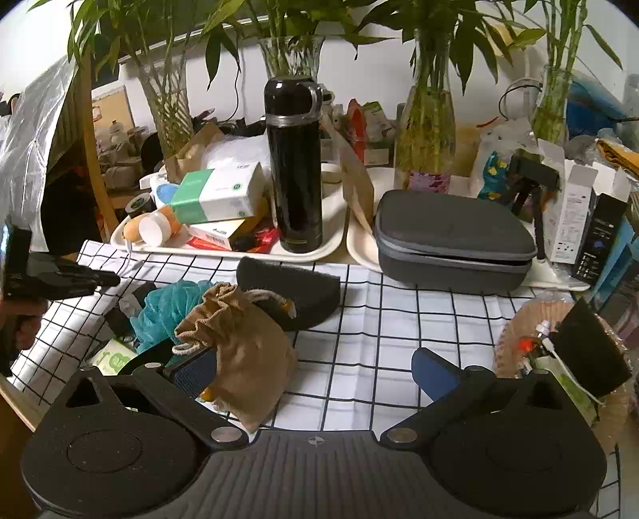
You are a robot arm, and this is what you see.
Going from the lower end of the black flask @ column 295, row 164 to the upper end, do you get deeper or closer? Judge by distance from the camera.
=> Closer.
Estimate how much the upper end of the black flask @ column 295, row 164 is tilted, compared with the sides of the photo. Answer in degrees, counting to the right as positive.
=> -3
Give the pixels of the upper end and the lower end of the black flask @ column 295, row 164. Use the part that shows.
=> column 292, row 76 and column 300, row 253
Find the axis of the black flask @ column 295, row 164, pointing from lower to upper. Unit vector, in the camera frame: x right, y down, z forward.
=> (0.00, -0.72, -0.69)
